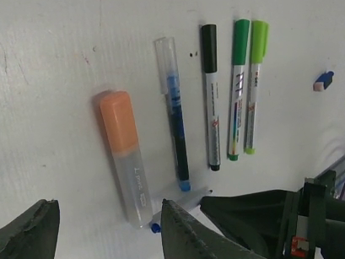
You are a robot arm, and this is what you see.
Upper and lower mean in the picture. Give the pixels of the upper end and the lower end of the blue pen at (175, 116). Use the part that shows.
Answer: (164, 37) and (185, 191)
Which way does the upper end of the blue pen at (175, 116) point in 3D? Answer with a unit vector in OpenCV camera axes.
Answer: x=-0.14, y=-0.92, z=-0.37
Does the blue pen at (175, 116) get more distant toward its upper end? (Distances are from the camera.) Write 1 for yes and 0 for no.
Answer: 0
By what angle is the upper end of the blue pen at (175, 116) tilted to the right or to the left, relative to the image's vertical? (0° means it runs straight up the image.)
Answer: 8° to the left
